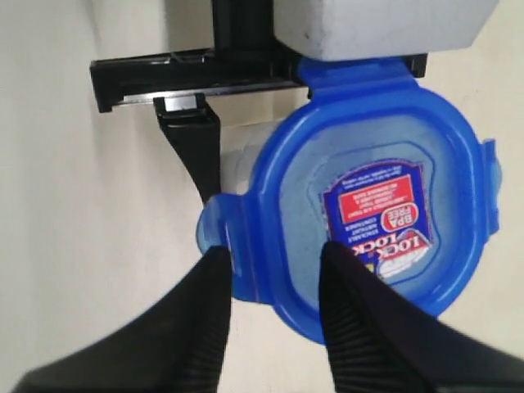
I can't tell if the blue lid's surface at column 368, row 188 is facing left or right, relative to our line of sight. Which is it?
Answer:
Right.
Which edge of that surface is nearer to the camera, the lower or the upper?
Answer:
Upper.
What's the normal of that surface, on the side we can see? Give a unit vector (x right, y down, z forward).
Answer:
[0.28, 0.18, -0.94]
